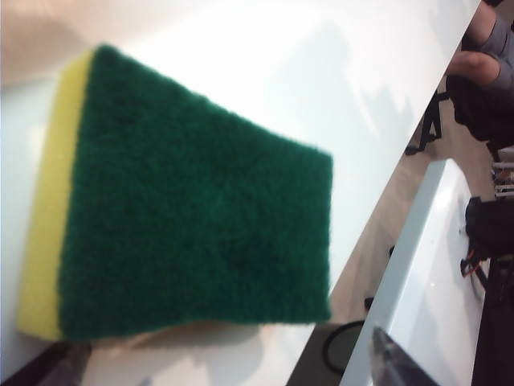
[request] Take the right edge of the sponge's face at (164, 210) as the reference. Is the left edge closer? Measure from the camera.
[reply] Yes
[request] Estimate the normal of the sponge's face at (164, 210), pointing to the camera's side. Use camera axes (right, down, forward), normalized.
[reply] (0.72, -0.08, -0.69)
